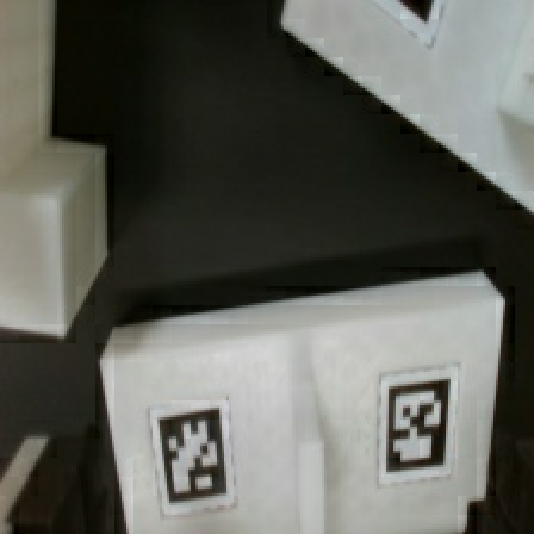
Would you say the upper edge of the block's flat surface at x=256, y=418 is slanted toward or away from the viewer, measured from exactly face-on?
toward the viewer
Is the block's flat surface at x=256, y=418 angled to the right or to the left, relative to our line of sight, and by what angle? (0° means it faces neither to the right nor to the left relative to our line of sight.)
0°
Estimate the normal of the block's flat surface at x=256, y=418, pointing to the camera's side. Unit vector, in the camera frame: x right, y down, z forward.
(0.02, 0.36, -0.93)
